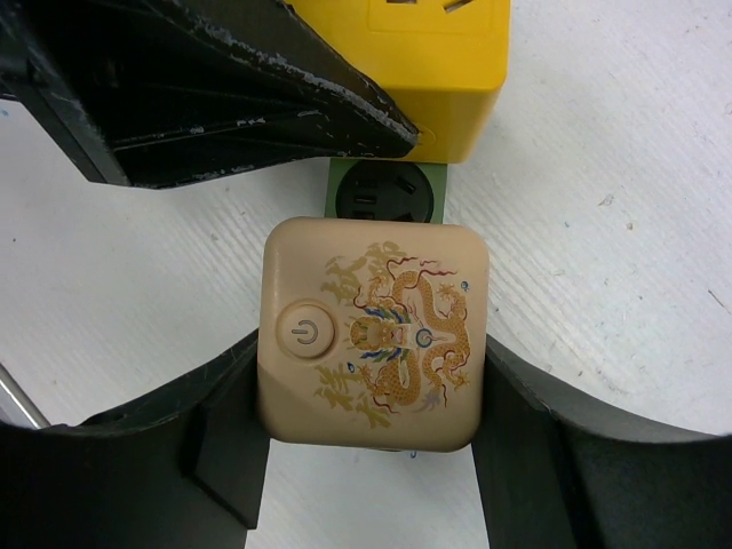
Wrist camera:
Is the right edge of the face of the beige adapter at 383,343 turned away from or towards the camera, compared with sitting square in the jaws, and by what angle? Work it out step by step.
Normal (right, down, forward): [0.00, -0.05, -1.00]
Line between the fingertips: [1.00, 0.00, -0.02]
Result: 1° away
